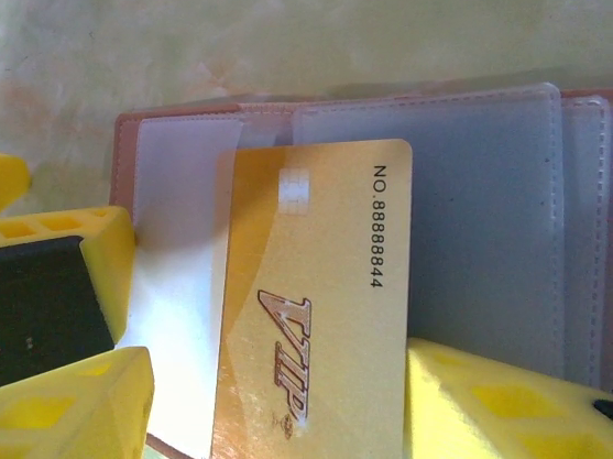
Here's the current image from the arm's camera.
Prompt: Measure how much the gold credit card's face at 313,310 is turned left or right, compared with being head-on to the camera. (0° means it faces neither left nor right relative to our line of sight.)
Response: Left by 35°.

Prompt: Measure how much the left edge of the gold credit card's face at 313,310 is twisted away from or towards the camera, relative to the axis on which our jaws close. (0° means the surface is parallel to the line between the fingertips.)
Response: Away from the camera by 40°.

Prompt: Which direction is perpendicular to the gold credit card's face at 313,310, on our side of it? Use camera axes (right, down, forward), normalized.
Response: [-0.58, 0.01, -0.81]

